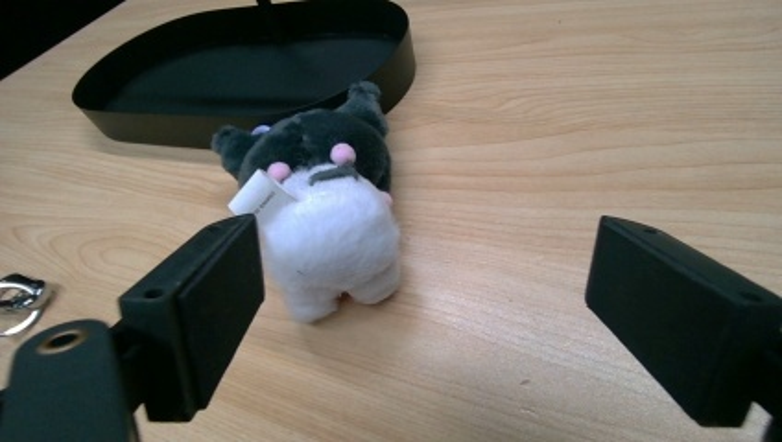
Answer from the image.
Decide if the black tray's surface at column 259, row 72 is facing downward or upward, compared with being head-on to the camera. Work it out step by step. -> Normal (right, down, forward): x=-0.23, y=-0.61, z=-0.76
Result: up
